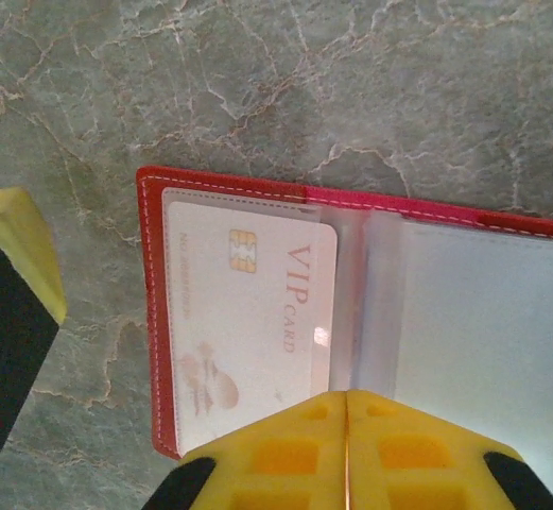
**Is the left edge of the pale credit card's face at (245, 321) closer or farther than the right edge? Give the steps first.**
Normal (right, down, forward): [-0.54, 0.24, -0.81]
Result: Farther.

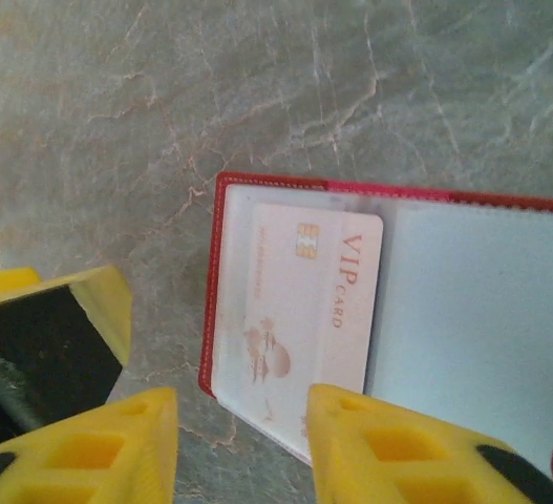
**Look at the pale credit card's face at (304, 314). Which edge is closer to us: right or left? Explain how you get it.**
Normal (right, down, forward): [-0.69, 0.04, -0.72]
Result: The right edge.

